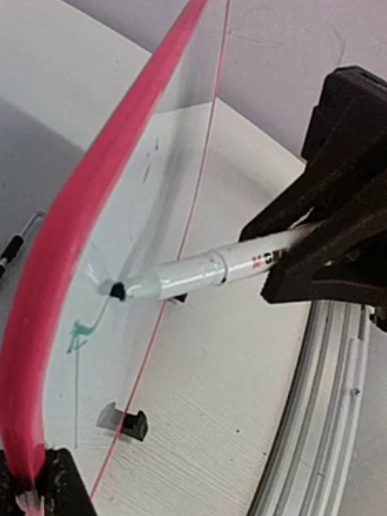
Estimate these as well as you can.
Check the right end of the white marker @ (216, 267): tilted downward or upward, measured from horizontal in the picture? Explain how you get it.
Ends: right (319, 232); left (111, 299)
Result: up
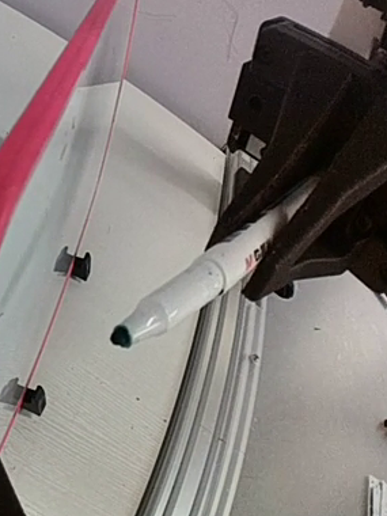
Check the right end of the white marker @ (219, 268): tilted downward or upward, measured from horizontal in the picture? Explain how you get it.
Ends: right (317, 180); left (115, 346)
Result: up
